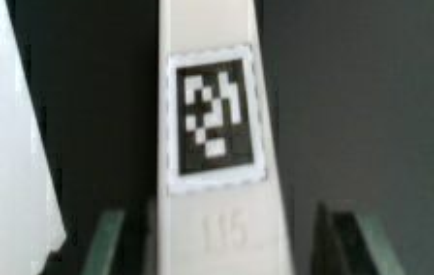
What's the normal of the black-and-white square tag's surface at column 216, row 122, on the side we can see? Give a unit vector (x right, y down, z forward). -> (0.00, -0.51, -0.86)
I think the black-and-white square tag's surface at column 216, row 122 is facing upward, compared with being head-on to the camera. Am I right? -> Yep.
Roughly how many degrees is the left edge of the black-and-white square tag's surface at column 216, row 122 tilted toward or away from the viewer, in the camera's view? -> 0°.
